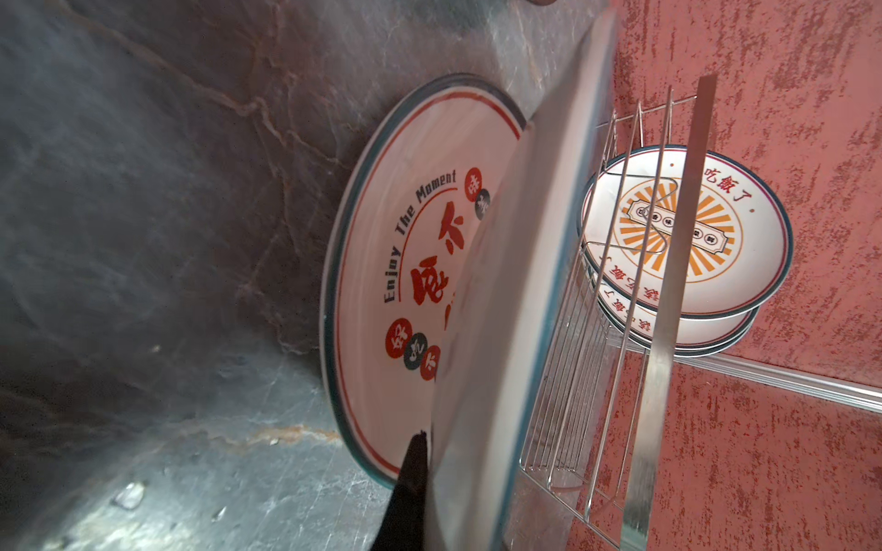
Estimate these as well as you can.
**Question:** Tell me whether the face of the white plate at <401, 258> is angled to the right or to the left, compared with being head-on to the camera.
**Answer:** right

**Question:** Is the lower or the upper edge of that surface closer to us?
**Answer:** upper

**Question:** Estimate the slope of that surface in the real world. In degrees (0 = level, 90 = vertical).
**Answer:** 3°

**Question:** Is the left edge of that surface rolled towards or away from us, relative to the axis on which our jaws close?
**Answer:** towards

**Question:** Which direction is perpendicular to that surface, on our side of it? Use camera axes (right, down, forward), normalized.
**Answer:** [0.81, 0.15, -0.56]

